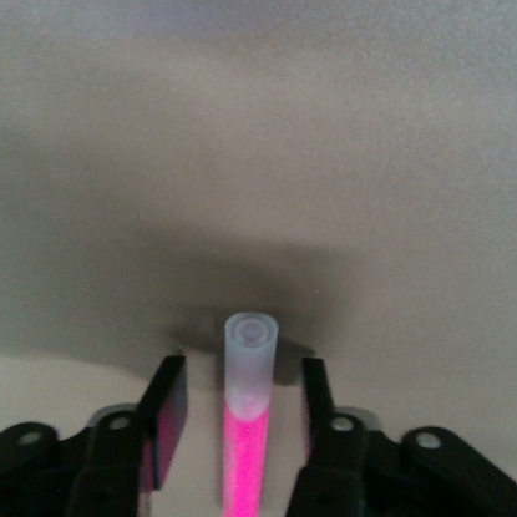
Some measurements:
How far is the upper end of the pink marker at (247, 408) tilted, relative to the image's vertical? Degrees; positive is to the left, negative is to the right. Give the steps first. Ends: upper (252, 313); lower (240, 516)
Result: -3
